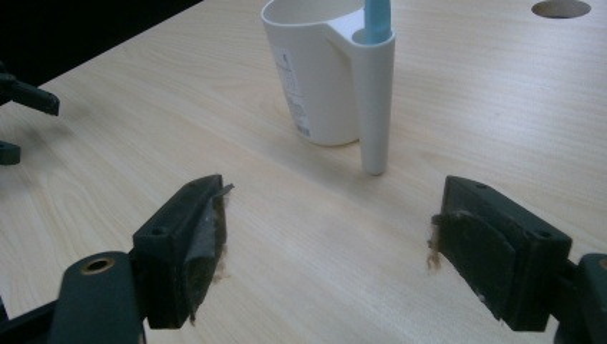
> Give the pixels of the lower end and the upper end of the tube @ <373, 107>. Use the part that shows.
<374, 174> and <372, 35>
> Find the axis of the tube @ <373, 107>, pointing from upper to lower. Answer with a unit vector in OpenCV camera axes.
(0.18, 0.63, 0.76)
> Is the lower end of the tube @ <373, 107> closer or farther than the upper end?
farther
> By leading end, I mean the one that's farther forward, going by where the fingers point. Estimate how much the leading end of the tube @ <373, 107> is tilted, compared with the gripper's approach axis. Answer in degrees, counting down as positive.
57
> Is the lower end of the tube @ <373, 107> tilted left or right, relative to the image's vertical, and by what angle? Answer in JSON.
{"direction": "right", "degrees": 1}
